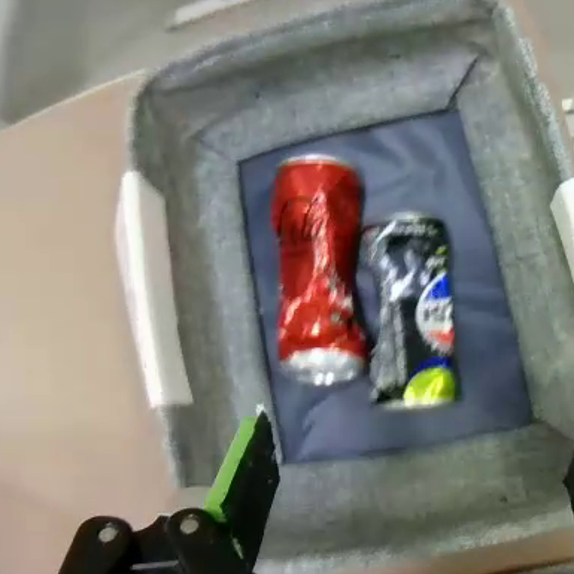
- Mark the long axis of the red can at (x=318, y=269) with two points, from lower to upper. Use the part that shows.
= (x=322, y=384) and (x=315, y=155)
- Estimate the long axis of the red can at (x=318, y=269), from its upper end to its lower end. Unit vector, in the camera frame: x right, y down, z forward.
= [0.02, 0.97, -0.23]
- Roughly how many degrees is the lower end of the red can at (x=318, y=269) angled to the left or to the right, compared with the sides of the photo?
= 2 degrees to the right
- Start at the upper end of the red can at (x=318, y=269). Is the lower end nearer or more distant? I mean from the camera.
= nearer
